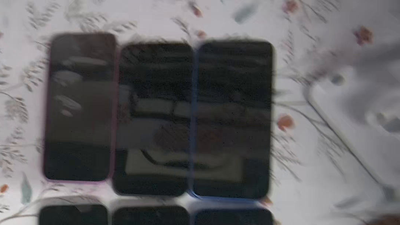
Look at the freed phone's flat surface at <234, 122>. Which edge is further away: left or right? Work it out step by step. Normal (right, down, forward): x=0.44, y=-0.40, z=-0.80
Result: the right edge
